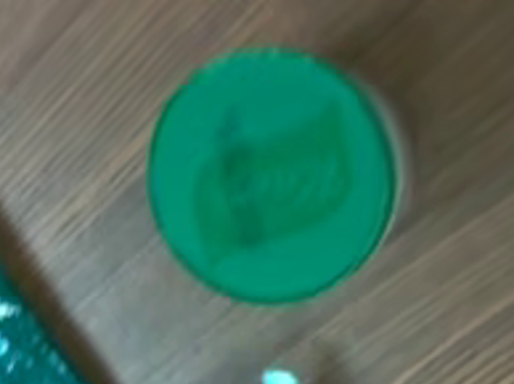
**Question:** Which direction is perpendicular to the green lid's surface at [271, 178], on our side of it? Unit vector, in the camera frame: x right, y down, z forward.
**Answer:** x=-0.24, y=0.06, z=-0.97

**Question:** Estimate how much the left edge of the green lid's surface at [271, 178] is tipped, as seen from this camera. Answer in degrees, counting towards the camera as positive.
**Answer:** -13

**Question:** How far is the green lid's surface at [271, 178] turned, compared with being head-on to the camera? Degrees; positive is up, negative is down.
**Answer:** -3

